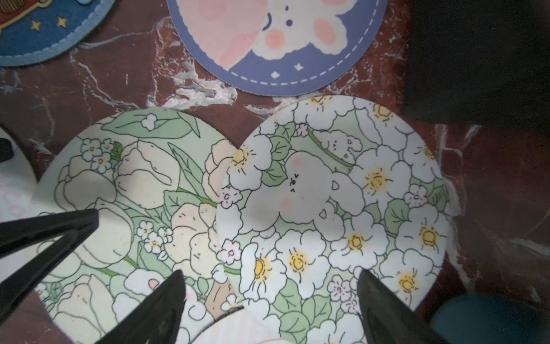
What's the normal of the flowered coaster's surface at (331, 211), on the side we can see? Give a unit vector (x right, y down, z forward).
x=0.05, y=-0.02, z=-1.00

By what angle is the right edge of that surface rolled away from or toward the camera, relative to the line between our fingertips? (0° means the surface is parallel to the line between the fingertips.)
1° away

